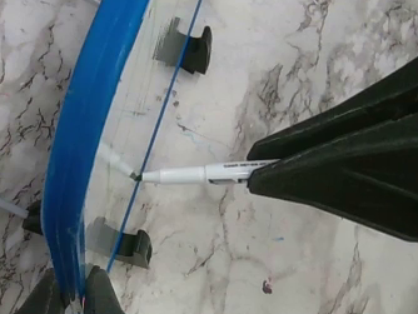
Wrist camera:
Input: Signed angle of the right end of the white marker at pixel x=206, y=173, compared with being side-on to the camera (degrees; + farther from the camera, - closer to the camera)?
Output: 1
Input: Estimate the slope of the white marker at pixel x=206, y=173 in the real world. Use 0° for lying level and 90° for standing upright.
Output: 35°
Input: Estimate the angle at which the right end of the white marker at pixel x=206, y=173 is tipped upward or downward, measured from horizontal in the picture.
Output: 5° up
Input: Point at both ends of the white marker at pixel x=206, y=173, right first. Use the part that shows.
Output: x=275, y=168 and x=140, y=179
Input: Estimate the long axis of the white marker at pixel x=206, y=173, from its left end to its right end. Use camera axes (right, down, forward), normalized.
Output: x=1.00, y=-0.08, z=0.03
